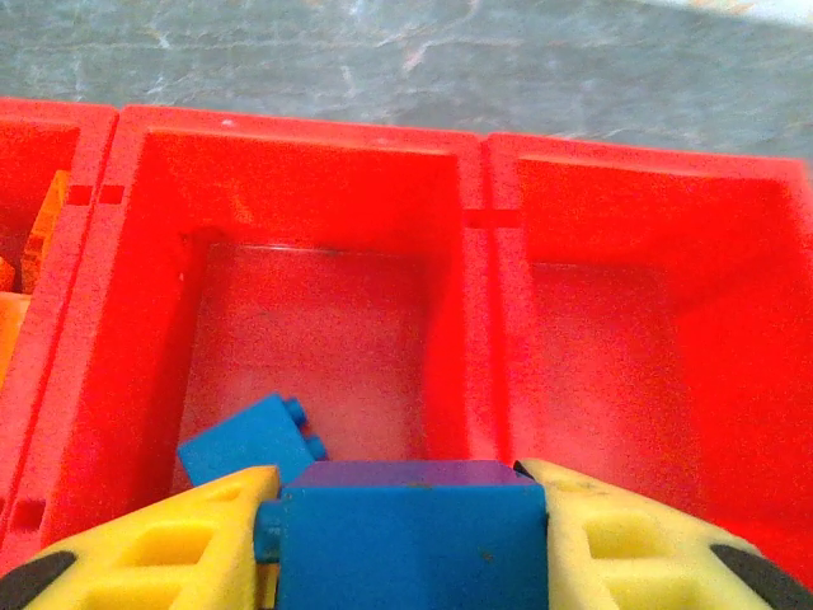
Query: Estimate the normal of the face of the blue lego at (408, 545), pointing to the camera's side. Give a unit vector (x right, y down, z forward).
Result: x=0.06, y=-0.16, z=-0.98
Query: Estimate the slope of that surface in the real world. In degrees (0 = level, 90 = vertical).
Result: 13 degrees
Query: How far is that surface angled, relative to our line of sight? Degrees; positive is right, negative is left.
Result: 4
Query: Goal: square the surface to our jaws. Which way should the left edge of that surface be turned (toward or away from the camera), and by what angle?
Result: turn it away from the camera by 4 degrees
